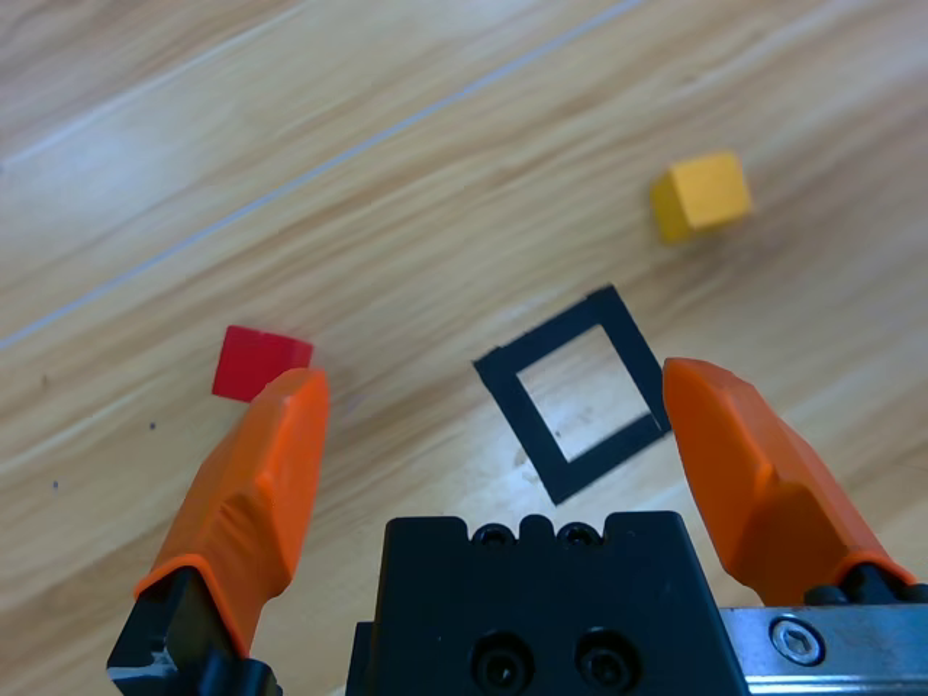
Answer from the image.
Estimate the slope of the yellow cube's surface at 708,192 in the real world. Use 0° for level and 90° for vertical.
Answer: 1 degree
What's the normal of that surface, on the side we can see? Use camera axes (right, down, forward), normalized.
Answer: x=0.05, y=-0.05, z=-1.00
